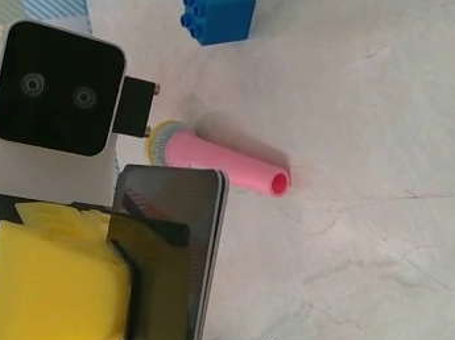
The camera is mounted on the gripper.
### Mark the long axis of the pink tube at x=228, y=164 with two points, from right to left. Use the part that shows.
x=288, y=188 and x=168, y=141

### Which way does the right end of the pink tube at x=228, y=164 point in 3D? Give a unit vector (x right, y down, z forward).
x=0.62, y=0.25, z=-0.75

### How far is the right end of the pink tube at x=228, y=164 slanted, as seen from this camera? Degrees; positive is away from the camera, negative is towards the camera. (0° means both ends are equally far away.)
-49

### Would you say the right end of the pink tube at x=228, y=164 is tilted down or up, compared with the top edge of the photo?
Down.

